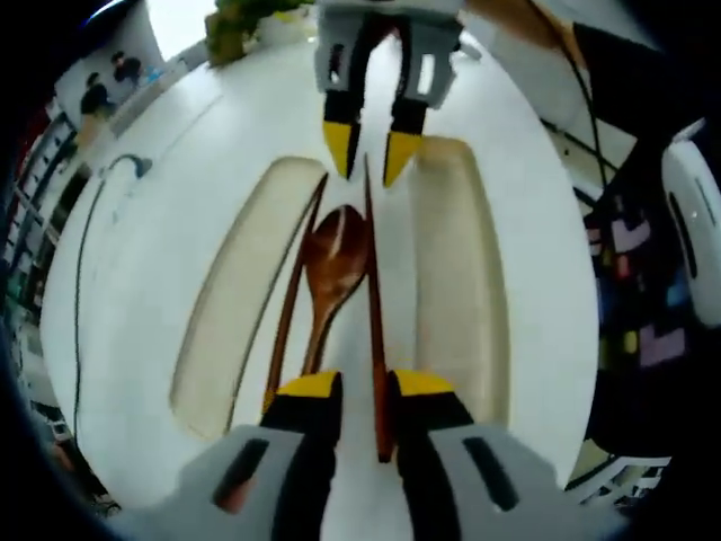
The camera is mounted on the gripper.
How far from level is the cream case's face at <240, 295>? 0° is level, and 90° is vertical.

0 deg

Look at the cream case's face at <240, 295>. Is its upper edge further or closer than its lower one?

further

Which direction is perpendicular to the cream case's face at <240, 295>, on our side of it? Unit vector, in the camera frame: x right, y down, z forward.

(-0.04, -0.38, -0.92)

